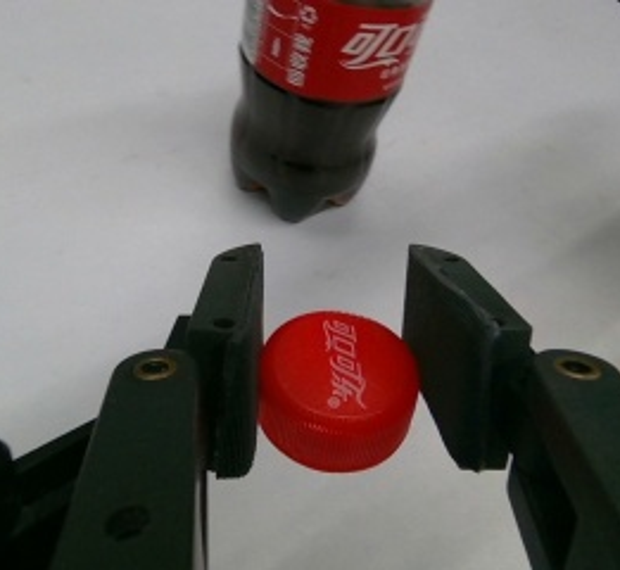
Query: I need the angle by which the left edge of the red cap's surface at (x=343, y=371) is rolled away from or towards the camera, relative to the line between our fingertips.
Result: towards the camera by 6 deg
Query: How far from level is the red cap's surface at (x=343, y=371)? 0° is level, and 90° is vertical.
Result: 12 deg
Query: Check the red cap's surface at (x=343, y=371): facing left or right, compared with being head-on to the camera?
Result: right
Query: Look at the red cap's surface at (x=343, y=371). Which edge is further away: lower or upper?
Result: the upper edge
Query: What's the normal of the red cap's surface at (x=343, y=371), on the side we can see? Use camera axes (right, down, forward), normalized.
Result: (0.12, -0.71, -0.69)
